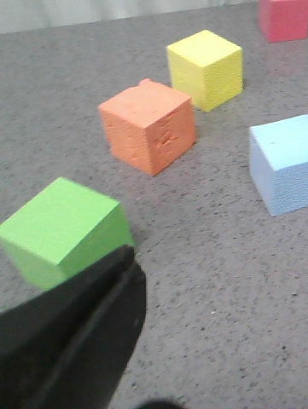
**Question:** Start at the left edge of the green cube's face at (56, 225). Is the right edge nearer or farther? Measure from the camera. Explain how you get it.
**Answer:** Normal (right, down, forward): x=-0.20, y=-0.65, z=-0.73
Result: Nearer.

